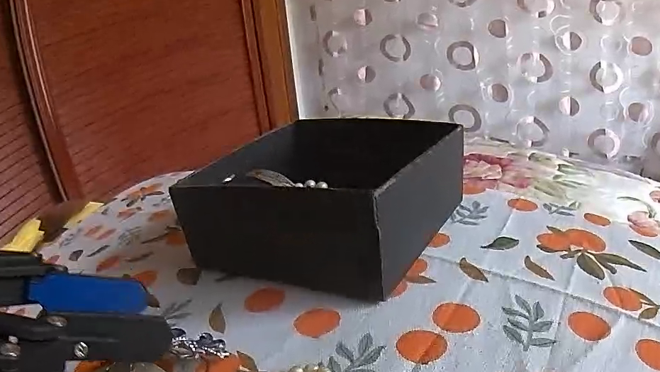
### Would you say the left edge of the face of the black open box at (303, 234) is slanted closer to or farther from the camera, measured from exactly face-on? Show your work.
Normal (right, down, forward): [-0.50, 0.39, -0.77]
Result: farther from the camera

